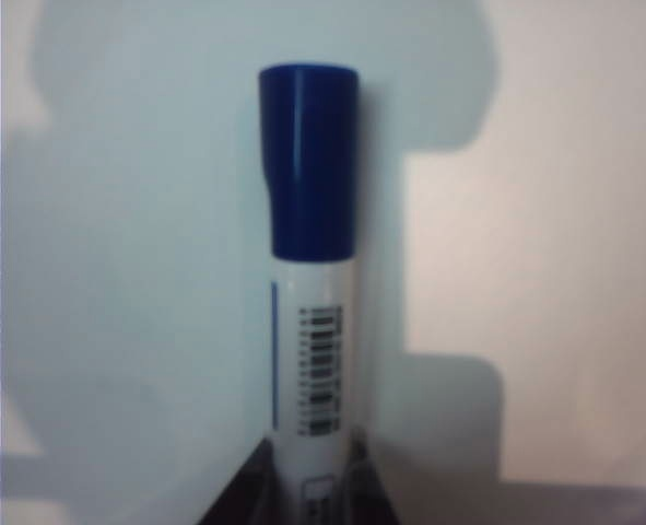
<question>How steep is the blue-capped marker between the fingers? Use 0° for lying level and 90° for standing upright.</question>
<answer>3°</answer>
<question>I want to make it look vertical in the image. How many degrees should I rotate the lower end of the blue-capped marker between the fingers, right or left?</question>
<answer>Turn it 1° left</answer>
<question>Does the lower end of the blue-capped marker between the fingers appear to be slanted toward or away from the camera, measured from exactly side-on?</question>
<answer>Away</answer>
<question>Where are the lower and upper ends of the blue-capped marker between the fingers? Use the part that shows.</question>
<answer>(313,523) and (308,63)</answer>
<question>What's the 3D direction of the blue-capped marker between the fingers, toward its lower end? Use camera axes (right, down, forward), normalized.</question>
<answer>[0.01, 0.98, 0.20]</answer>
